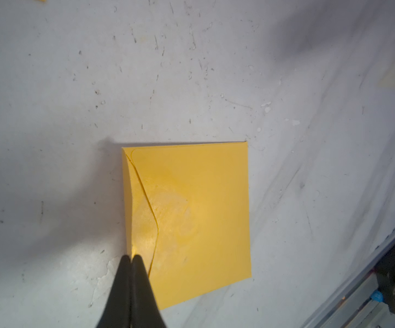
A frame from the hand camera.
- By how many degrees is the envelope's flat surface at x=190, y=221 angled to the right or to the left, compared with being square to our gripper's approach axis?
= Right by 19 deg
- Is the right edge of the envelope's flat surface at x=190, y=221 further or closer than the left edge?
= Further
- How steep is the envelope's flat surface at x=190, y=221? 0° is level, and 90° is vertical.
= 3 deg
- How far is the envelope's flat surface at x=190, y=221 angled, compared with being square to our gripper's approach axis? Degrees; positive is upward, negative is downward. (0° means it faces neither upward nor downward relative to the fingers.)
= 23
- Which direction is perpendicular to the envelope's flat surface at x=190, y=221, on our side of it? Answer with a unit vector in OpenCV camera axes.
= (0.60, 0.07, -0.79)
